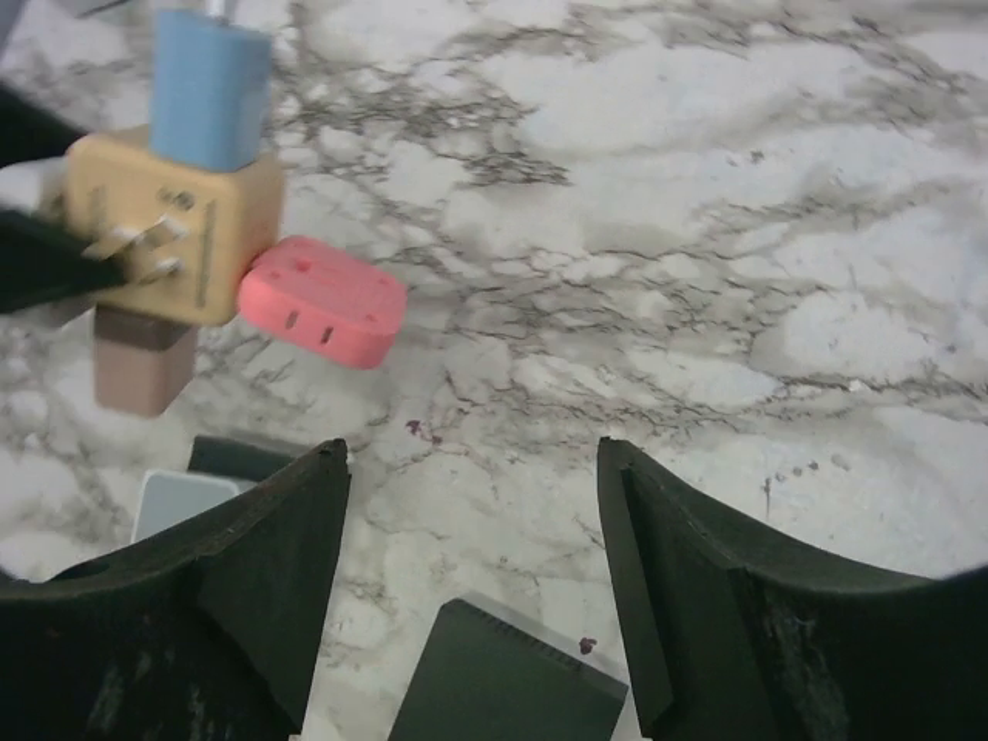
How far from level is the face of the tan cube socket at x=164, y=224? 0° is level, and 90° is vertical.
40°

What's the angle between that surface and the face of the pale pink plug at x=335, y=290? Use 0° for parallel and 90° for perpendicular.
78°

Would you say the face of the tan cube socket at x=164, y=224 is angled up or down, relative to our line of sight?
down

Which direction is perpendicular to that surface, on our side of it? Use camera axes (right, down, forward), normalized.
[0.05, 0.41, -0.91]

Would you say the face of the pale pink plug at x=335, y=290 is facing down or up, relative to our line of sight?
up

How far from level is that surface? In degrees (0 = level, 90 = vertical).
58°

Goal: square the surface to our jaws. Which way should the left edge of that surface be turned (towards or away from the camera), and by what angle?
turn it away from the camera by 25°

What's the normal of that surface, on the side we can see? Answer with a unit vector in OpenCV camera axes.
[0.40, -0.74, -0.54]

